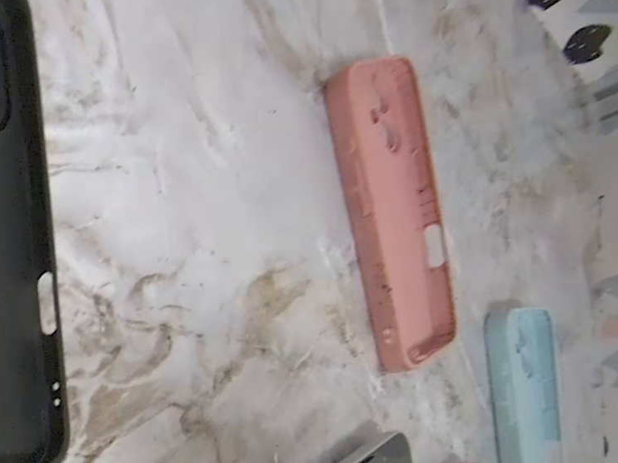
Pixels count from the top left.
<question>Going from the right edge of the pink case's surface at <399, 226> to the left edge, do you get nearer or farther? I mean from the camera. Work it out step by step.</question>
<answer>Normal (right, down, forward): (0.89, -0.29, -0.34)
Result: nearer</answer>
